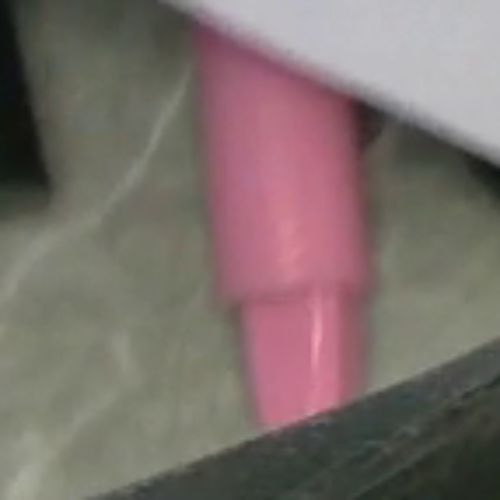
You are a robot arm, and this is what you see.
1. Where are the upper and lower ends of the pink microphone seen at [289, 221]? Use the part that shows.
[261, 24] and [318, 418]
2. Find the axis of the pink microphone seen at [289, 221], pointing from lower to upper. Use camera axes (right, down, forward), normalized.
x=-0.14, y=-0.98, z=0.13
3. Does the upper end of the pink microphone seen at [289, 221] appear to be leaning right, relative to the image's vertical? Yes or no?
No.
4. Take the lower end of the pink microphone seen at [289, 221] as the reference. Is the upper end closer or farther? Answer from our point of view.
Farther.
